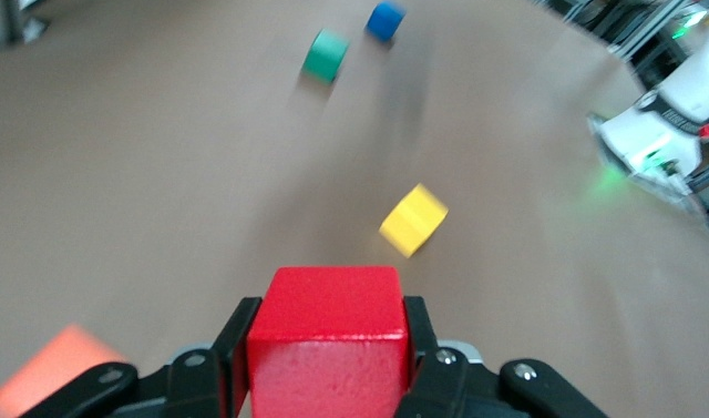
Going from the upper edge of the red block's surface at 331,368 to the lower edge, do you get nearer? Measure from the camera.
No
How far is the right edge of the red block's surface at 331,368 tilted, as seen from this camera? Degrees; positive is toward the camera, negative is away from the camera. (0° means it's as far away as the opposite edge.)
6
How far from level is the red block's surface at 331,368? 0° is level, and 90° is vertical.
57°
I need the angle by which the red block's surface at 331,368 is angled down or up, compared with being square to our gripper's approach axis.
4° down
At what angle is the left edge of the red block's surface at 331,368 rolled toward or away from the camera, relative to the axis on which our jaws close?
2° away
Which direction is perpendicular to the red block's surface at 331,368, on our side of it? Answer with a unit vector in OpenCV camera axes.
[-0.04, 0.27, -0.96]
